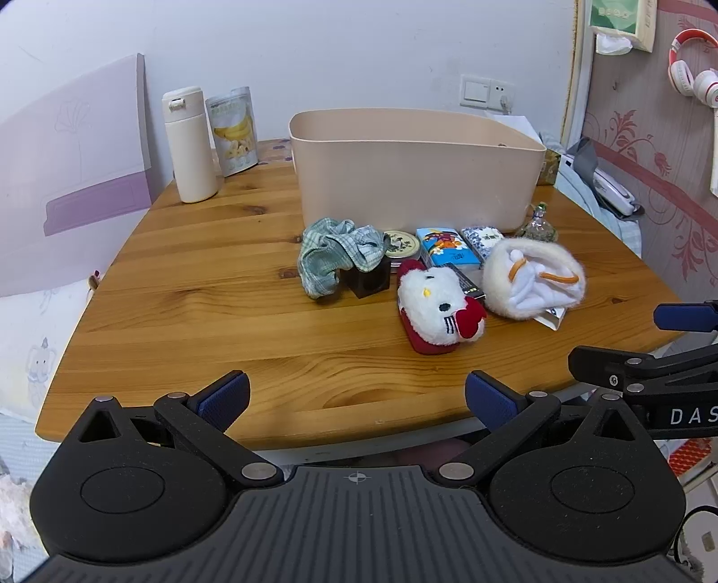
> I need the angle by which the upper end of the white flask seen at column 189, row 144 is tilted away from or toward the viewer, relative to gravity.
Toward the viewer by 1 degree.
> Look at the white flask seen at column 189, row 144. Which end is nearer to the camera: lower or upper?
The upper end.
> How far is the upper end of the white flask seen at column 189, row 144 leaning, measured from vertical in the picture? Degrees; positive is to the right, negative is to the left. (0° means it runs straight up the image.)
-9
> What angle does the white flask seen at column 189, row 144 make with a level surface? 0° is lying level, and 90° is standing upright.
88 degrees.
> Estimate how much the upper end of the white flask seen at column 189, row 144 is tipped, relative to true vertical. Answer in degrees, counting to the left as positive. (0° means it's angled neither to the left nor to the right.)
-1
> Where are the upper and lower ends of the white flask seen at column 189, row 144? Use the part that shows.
column 181, row 88 and column 199, row 201
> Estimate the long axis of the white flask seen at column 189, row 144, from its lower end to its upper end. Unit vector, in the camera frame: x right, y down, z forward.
(0.03, -0.75, -0.66)
